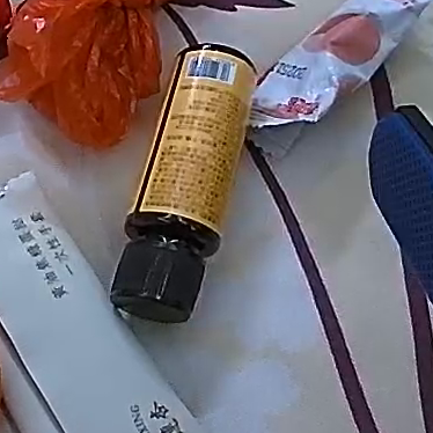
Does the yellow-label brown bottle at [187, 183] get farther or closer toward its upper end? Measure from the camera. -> Farther
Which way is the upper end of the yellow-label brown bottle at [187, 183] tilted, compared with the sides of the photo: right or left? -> Right
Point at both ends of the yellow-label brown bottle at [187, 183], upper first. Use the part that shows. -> [225, 46] and [145, 318]
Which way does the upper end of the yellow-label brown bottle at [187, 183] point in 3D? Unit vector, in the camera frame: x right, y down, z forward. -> (0.23, -0.91, 0.34)
